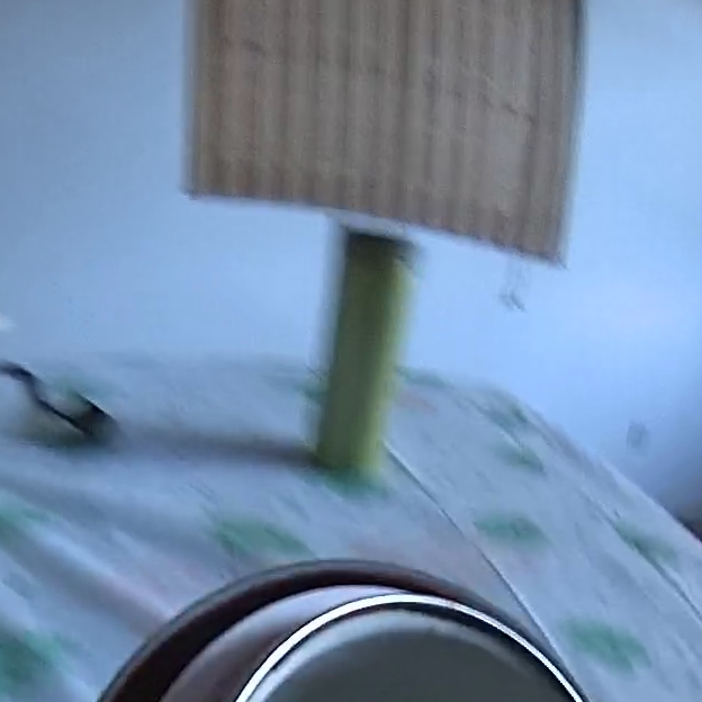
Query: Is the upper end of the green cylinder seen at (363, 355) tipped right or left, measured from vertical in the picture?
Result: right
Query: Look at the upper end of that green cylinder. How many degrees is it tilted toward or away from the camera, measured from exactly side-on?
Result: toward the camera by 13 degrees
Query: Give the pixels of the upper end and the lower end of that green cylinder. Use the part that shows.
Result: (380, 233) and (341, 477)
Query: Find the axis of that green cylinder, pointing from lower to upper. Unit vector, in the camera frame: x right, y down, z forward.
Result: x=0.18, y=-0.96, z=-0.22
